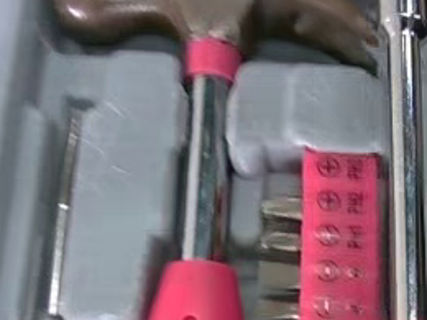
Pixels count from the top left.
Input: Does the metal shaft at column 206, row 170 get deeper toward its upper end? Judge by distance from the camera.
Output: yes
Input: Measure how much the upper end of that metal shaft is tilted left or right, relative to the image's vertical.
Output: 2° right
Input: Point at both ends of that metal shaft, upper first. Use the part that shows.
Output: column 209, row 75 and column 203, row 259
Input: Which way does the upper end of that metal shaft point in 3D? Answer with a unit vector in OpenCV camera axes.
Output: x=0.05, y=-0.87, z=0.49
